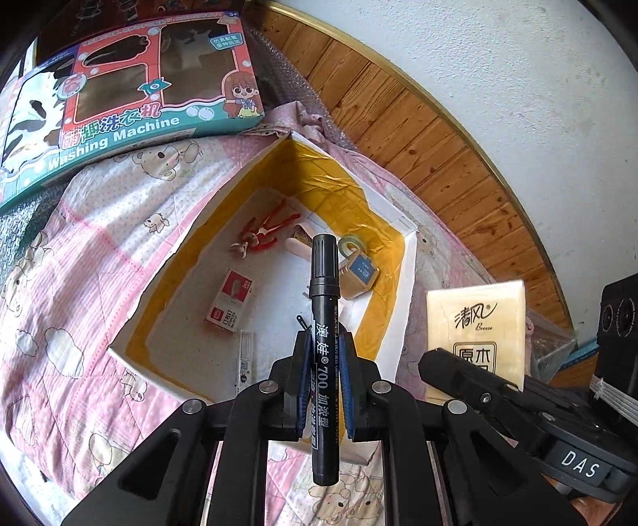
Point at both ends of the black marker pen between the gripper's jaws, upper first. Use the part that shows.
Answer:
(x=325, y=234) and (x=325, y=486)
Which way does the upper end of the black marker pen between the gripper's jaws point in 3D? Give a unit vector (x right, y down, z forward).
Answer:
[0.01, -0.93, 0.37]
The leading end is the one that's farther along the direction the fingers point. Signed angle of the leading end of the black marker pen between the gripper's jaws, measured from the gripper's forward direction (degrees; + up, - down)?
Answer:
56
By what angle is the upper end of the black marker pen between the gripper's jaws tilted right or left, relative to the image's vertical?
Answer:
0°.
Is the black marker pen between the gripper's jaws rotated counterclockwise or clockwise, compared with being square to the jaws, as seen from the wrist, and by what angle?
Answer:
0°.
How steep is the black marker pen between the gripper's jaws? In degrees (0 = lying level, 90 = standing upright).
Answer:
4°.
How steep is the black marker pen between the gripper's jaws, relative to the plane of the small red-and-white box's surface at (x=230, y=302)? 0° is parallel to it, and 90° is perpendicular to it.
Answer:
4°.
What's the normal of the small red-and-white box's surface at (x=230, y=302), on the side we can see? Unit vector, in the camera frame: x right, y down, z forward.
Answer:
[0.49, -0.38, -0.78]
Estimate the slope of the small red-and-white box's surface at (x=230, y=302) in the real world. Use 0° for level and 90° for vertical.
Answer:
1°.
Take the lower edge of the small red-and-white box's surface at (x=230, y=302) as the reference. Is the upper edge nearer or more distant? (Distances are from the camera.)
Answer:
More distant.
